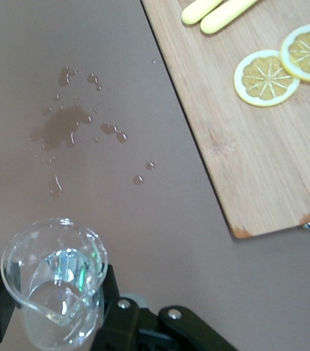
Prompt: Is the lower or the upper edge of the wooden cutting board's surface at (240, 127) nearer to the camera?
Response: Lower.

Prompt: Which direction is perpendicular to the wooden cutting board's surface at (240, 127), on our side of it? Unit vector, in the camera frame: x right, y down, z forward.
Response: [-0.11, -0.11, -0.99]

